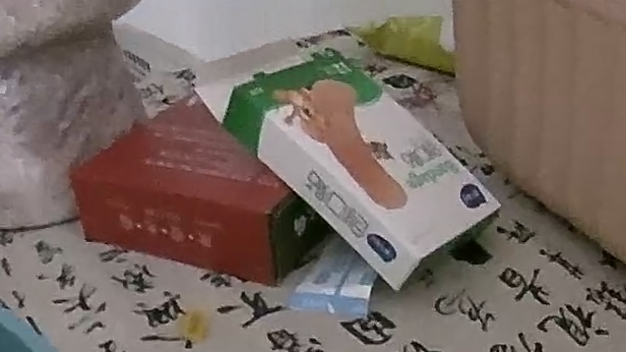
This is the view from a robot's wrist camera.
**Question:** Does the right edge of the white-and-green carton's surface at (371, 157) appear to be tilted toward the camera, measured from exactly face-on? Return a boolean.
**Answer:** false

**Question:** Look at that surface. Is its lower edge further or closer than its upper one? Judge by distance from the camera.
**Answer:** closer

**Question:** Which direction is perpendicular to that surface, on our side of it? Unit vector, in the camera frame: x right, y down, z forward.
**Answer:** [0.37, -0.69, -0.63]

